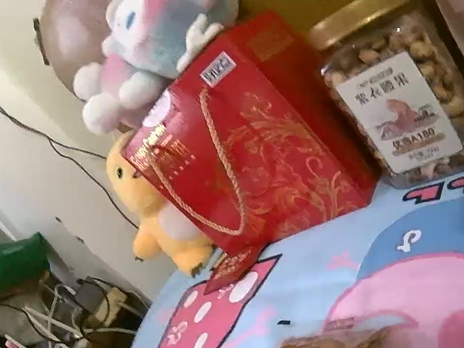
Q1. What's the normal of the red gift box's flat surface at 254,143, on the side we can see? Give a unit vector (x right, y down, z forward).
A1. (-0.43, 0.55, -0.72)

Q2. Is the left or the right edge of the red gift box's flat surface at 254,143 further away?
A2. left

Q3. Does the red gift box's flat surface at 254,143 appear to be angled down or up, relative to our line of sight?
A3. down

